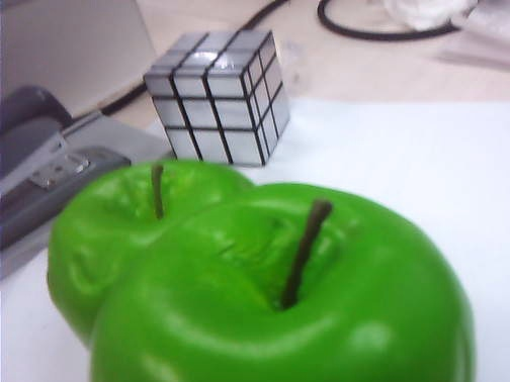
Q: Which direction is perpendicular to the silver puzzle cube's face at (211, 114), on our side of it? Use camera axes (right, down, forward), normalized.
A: (-0.29, 0.62, -0.72)
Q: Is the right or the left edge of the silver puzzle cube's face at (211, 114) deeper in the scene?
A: Left.
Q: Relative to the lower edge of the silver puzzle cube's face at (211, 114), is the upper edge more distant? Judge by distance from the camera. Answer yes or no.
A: No.
